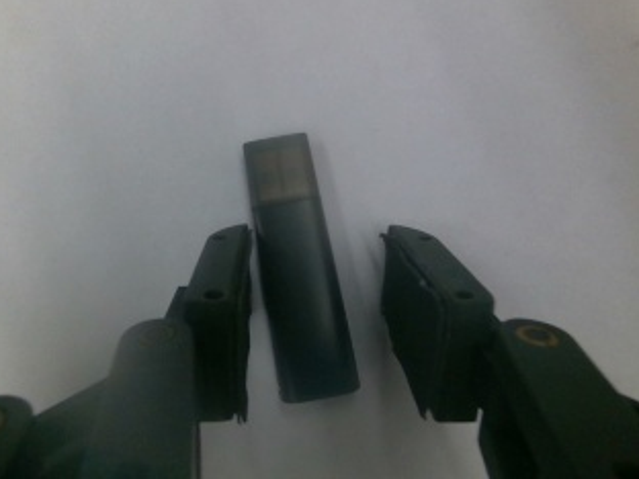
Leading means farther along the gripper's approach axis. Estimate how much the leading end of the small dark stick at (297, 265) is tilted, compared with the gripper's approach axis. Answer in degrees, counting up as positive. 68
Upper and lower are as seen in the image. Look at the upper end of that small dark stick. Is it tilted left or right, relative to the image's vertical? left
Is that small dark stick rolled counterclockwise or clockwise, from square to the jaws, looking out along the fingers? counterclockwise
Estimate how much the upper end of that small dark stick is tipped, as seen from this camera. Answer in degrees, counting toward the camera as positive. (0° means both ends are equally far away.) 0
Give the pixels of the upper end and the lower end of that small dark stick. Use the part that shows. (273, 137) and (322, 399)
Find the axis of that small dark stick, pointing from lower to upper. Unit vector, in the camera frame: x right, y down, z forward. (-0.19, -0.98, 0.04)
